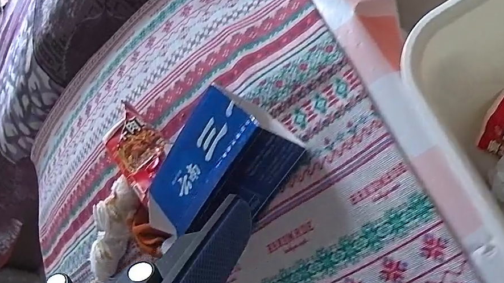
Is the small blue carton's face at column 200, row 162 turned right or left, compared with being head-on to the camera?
Left
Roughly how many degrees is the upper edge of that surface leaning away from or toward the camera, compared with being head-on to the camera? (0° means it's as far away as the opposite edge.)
2 degrees away from the camera
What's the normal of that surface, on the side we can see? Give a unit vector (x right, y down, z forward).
[-0.55, -0.07, -0.83]
